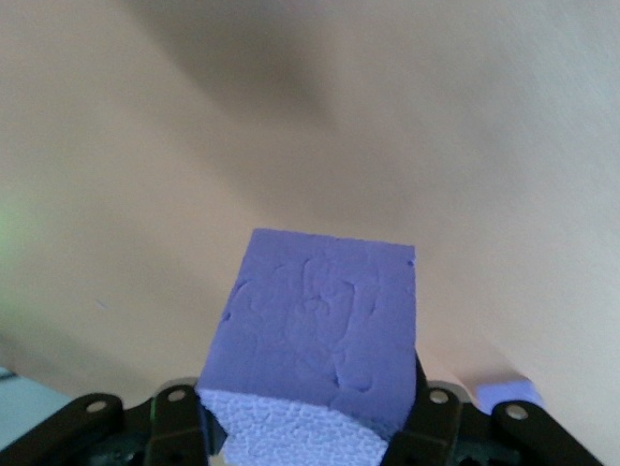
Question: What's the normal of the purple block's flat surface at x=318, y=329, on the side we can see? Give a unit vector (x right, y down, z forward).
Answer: (-0.04, -0.72, -0.69)

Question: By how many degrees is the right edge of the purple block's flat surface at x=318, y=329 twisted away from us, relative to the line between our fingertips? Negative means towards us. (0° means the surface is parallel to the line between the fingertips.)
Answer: 2

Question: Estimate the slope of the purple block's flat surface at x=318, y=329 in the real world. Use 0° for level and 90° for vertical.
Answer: 86 degrees

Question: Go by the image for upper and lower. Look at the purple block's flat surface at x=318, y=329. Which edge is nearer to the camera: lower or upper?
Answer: The lower edge

